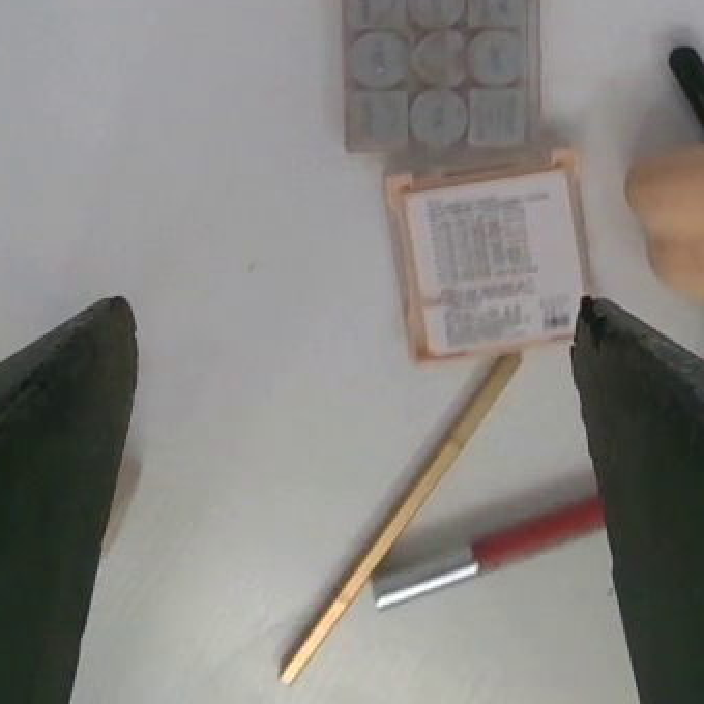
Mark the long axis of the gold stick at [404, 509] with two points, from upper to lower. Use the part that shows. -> [516, 351] and [281, 682]
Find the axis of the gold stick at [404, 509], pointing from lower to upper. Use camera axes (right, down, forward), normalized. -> (0.56, -0.80, -0.18)
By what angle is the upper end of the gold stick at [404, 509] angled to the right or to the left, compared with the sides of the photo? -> 35° right
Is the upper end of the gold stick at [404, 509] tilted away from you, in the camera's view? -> No
